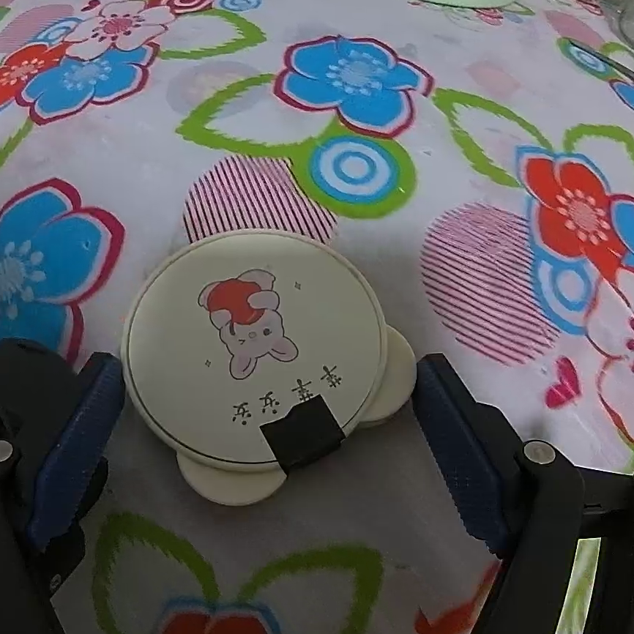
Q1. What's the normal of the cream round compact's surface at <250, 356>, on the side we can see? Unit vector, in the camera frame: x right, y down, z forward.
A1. [0.04, -0.42, -0.91]

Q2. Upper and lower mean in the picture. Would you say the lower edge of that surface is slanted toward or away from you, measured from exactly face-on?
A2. Toward.

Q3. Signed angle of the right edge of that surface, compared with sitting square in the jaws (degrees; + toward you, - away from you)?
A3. 3

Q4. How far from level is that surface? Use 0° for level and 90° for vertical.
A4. 3 degrees.

